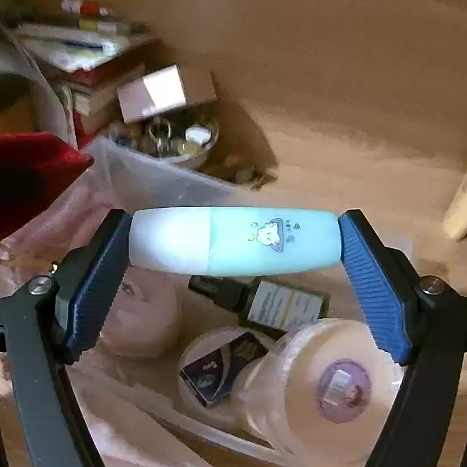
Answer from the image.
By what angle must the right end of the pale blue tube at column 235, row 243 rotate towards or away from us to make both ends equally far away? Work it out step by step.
Ends: right column 341, row 241; left column 128, row 236
Axis, left to right (right, down, forward): (1.00, 0.03, -0.04)
Result: Turn it away from us by 2°.

